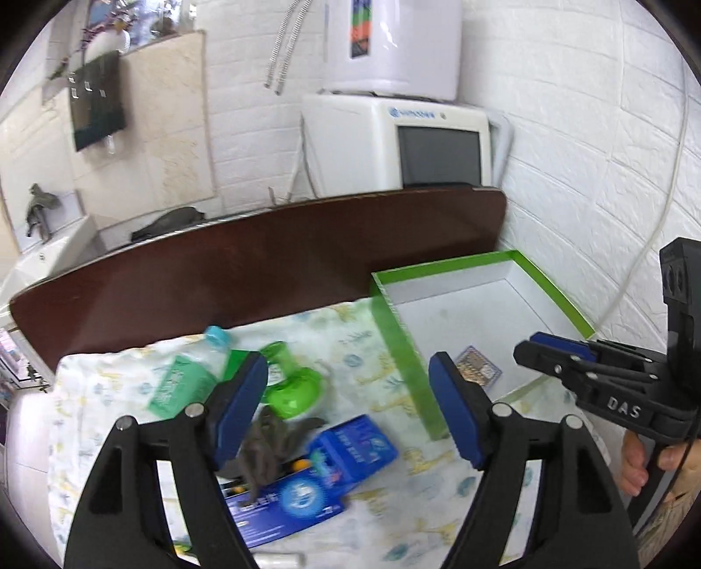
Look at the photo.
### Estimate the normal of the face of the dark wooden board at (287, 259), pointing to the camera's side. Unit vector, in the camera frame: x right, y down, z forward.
(0.35, 0.58, -0.74)

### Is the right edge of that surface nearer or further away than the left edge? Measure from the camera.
Further away

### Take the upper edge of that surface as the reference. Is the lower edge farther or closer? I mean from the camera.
Farther

